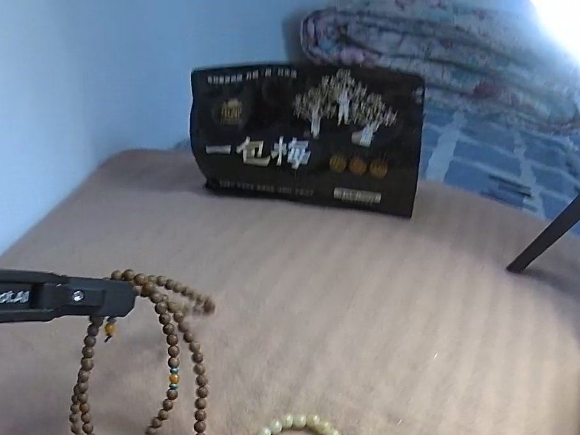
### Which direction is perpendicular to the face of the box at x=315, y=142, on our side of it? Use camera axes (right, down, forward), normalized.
x=-0.30, y=0.22, z=-0.93

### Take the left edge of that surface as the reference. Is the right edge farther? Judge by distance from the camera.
no

